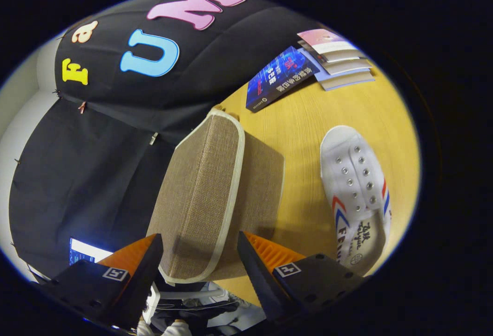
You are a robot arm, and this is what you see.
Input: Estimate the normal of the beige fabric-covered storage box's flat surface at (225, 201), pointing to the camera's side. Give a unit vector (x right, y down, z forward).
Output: [0.71, -0.15, -0.69]
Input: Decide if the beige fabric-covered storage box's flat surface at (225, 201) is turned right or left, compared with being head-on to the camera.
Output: Right
